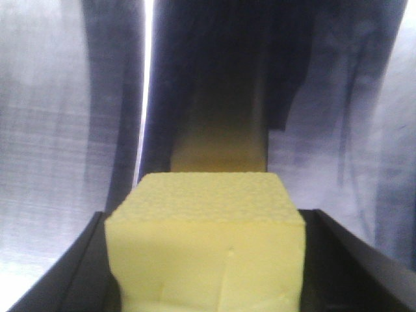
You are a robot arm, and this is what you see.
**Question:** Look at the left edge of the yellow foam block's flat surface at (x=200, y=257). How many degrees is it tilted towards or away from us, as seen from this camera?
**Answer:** 3 deg away

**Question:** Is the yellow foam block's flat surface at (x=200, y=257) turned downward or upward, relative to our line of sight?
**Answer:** down

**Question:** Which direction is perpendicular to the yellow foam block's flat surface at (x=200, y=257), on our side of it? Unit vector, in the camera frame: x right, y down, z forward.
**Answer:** [-0.03, 0.24, -0.97]

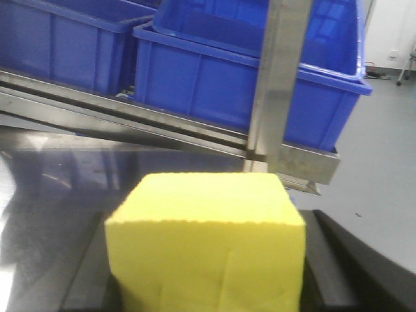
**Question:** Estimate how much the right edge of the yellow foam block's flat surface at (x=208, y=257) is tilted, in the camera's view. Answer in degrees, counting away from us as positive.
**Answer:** -3

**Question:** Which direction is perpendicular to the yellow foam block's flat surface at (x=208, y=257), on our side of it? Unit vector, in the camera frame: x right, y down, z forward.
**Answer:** [-0.04, 0.38, -0.92]

